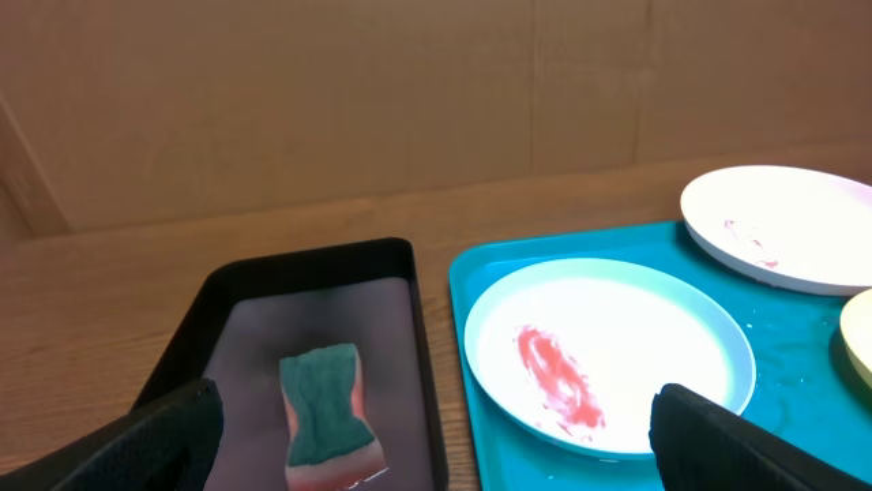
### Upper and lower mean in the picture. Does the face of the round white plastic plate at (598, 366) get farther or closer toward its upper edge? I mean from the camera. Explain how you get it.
Normal (right, down, forward): x=-0.11, y=-0.84, z=-0.53
Result: Farther.

